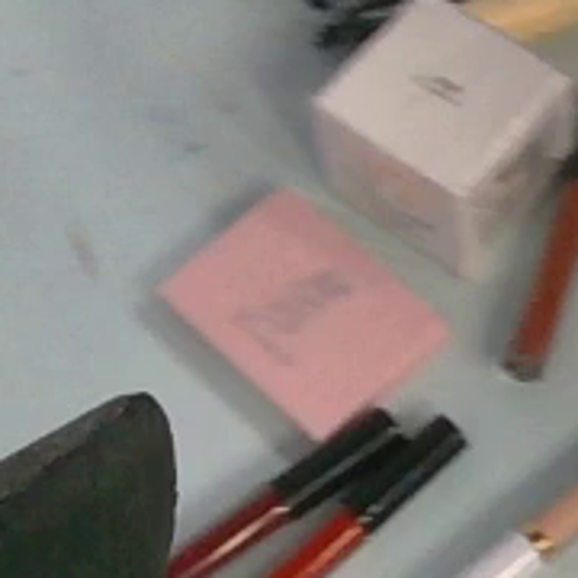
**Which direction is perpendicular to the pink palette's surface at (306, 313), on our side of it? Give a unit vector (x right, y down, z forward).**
(-0.17, -0.47, -0.86)

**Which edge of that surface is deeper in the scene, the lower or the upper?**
upper

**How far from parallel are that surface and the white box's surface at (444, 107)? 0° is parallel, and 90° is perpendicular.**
1°

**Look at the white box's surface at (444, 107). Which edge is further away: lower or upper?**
upper

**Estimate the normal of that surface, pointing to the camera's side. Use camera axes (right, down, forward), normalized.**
(-0.16, -0.48, -0.86)

